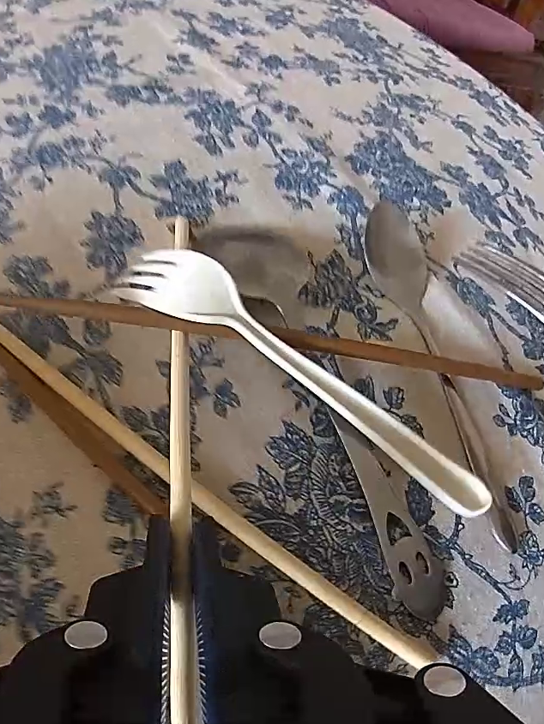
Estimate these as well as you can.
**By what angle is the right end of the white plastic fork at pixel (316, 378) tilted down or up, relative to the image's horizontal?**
38° down.

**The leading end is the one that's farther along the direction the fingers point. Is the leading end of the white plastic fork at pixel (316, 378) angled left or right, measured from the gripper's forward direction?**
Left.

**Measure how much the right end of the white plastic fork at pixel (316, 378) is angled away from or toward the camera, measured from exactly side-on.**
7° toward.

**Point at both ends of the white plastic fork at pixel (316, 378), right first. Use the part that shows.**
(483, 517) and (140, 247)

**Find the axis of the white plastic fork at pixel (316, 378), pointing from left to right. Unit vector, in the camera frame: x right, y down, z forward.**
[0.78, 0.60, -0.19]

